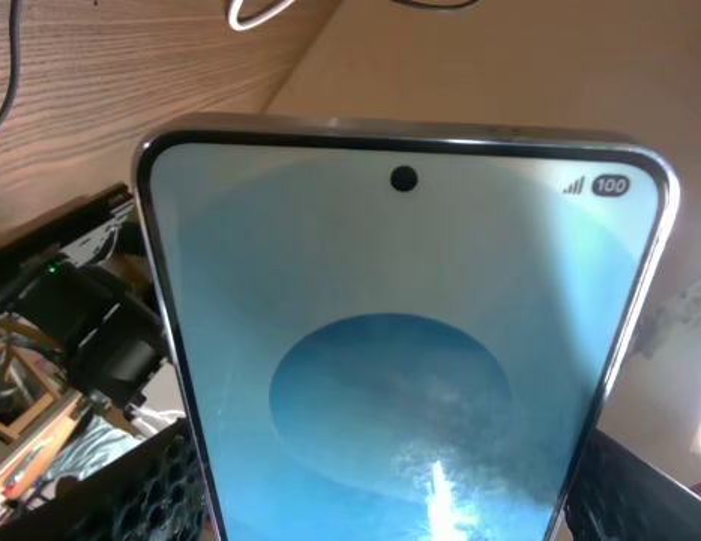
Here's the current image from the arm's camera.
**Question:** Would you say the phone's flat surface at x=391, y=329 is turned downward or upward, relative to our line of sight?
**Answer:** Down.

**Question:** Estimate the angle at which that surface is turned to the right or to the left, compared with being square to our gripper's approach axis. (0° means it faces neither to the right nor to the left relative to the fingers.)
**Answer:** Right by 1°.

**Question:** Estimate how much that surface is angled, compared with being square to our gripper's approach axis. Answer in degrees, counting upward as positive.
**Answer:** -1

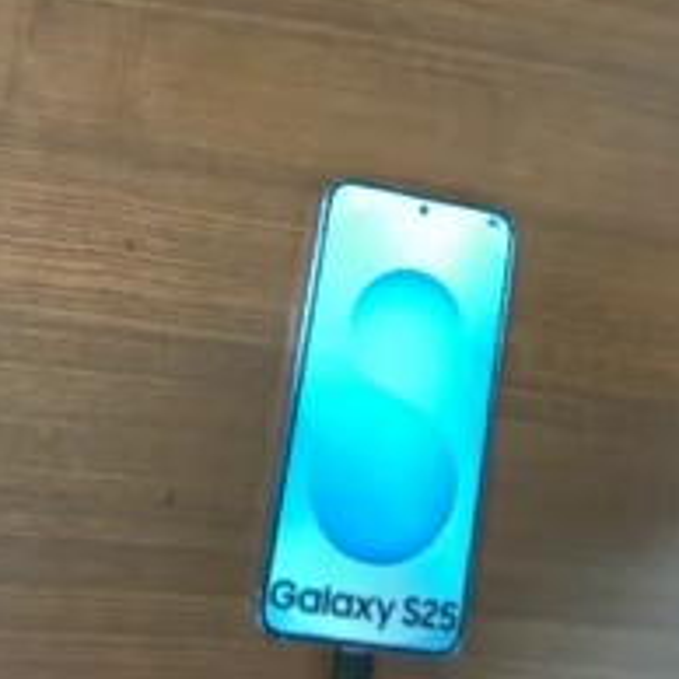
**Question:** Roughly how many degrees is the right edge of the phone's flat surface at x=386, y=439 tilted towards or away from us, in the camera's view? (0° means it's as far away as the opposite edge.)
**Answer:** Away by 18°.

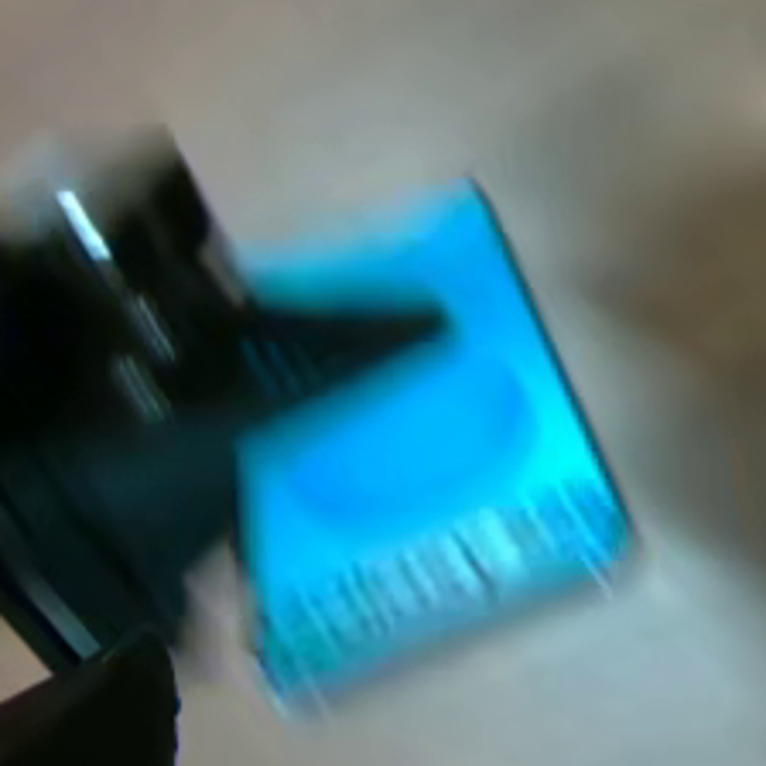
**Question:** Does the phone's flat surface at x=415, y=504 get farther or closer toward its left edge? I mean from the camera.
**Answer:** Farther.

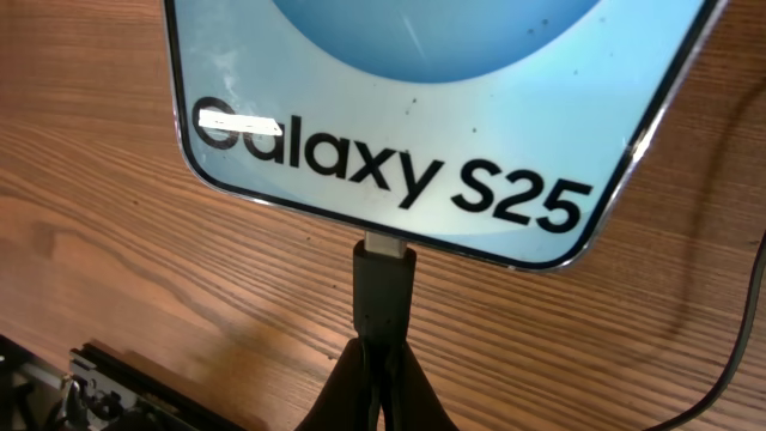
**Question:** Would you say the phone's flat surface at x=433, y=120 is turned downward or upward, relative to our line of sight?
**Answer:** Down.

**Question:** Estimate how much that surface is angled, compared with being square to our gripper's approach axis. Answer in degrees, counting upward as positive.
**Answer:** -1

